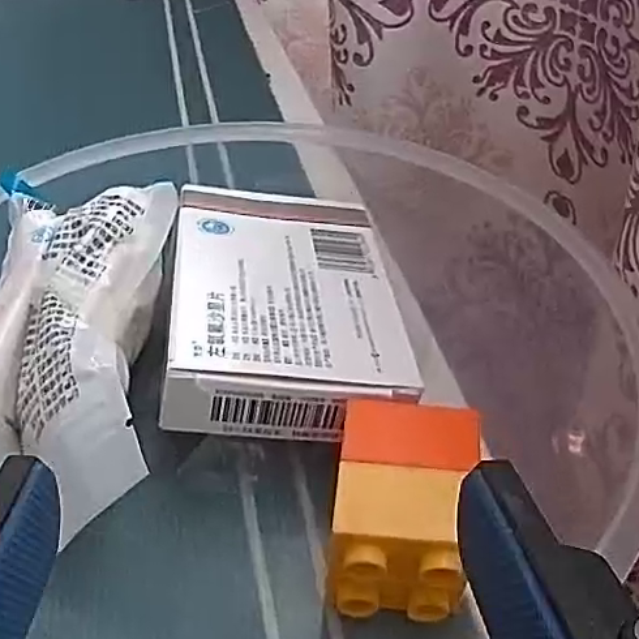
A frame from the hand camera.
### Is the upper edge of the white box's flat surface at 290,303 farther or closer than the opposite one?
Farther

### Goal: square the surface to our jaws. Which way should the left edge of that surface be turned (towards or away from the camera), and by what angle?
Turn it 6 degrees away from the camera

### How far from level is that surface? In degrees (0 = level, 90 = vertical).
8 degrees

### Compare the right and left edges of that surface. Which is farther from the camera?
The right edge

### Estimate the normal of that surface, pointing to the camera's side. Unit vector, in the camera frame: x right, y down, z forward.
x=0.15, y=-0.78, z=-0.60

